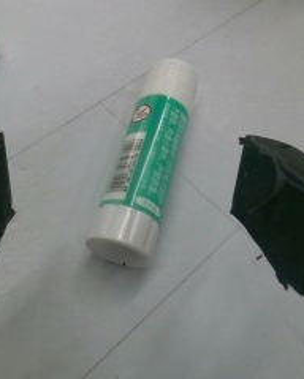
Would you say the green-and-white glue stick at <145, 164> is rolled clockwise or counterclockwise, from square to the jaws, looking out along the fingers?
clockwise
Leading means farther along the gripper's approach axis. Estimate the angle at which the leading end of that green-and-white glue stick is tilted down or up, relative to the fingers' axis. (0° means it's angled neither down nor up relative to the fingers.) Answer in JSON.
{"direction": "up", "degrees": 44}
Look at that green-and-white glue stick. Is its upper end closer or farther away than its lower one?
farther away
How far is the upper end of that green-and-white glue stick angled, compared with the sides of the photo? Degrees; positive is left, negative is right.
-18
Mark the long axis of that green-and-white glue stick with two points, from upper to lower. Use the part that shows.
<179, 60> and <113, 262>
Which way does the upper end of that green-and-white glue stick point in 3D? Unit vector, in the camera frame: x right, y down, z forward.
x=0.25, y=-0.84, z=0.49
